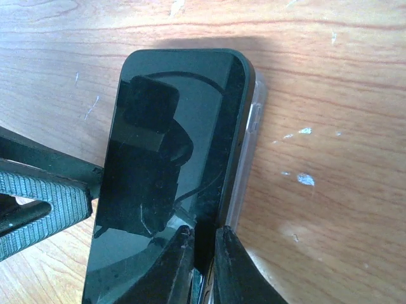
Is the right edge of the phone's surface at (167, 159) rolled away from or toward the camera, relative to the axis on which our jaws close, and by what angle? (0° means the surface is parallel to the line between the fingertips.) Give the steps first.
Normal (right, down, forward): (-0.53, -0.05, -0.85)
Line between the fingertips: (1.00, -0.01, -0.02)
Result: toward by 31°

